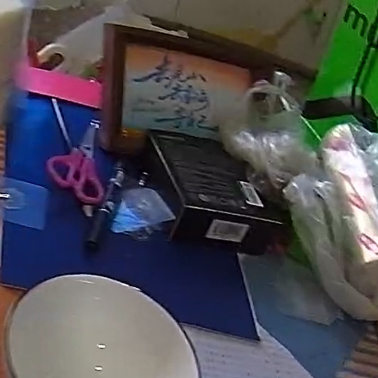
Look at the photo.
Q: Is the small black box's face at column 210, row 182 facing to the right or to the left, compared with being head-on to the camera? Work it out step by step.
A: Normal (right, down, forward): (0.37, -0.73, -0.58)
Result: right
